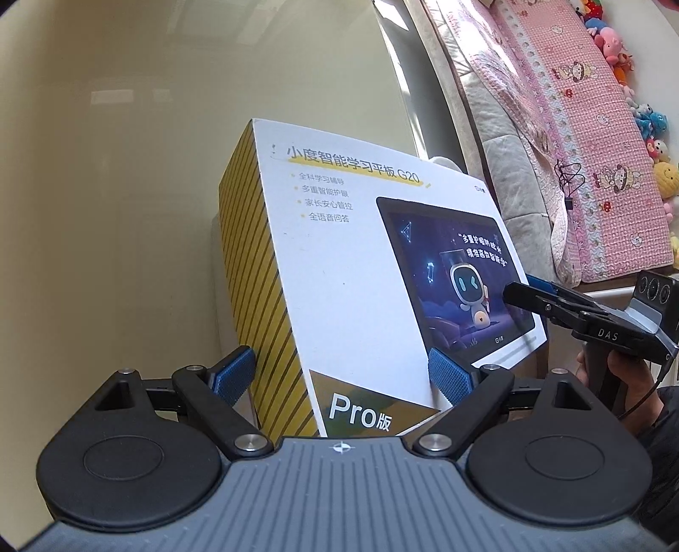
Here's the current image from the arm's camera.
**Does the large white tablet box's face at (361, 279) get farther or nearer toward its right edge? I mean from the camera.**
Farther.

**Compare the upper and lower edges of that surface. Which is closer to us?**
Lower.

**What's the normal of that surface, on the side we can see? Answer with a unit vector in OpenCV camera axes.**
x=0.48, y=-0.39, z=-0.79

